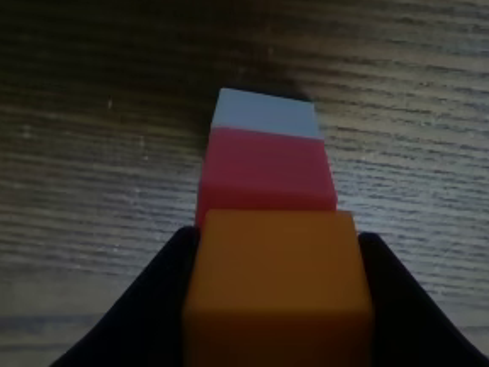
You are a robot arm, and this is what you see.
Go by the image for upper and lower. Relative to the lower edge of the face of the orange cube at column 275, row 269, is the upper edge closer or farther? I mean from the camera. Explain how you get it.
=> Normal (right, down, forward): x=0.03, y=-0.84, z=-0.54
Result: Farther.
